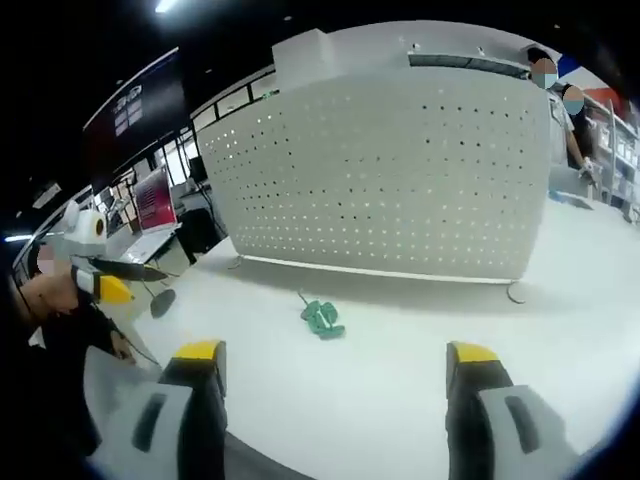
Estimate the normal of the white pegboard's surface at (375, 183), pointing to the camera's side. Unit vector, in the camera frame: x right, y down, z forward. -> x=-0.40, y=0.52, z=-0.75
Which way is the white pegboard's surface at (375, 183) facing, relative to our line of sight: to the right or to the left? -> To the left
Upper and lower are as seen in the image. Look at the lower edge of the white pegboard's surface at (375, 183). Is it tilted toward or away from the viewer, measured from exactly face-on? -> Away from the viewer
